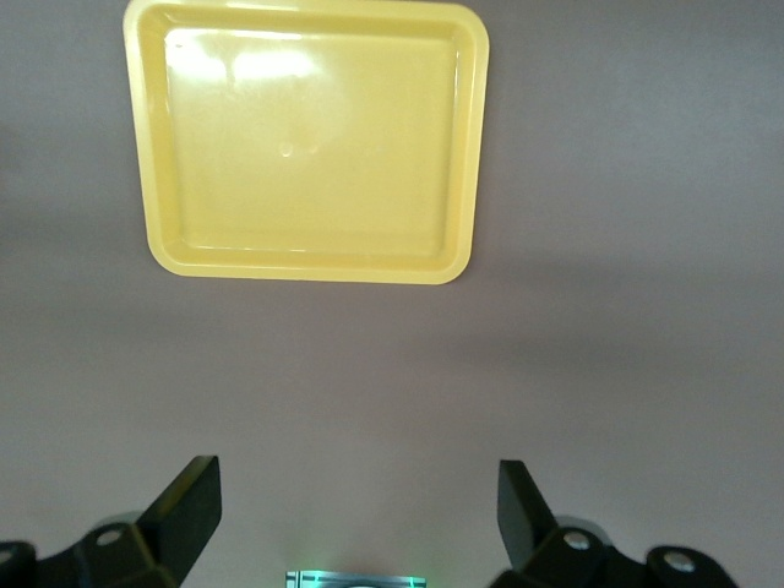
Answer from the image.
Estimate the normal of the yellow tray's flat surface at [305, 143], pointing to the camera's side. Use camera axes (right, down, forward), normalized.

x=0.02, y=0.30, z=-0.95

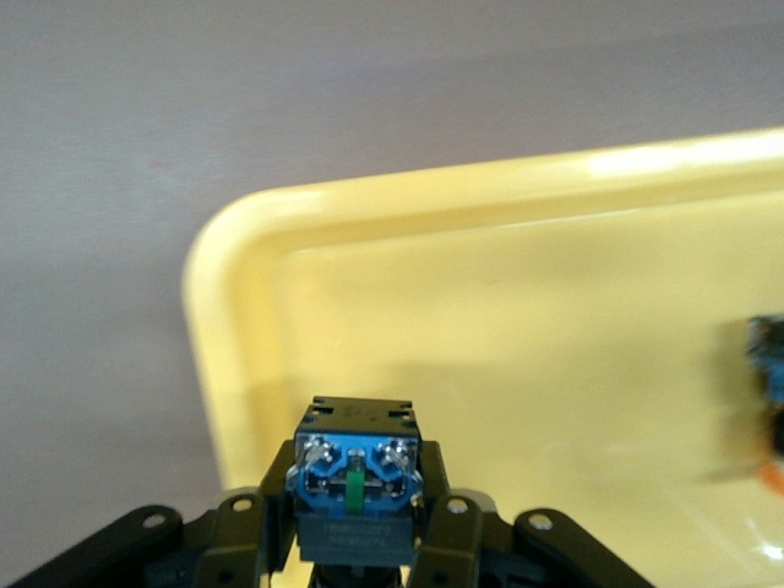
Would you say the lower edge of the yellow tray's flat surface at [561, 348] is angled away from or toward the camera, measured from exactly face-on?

away

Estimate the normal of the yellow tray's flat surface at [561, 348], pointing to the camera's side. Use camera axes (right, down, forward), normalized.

x=0.04, y=0.18, z=-0.98

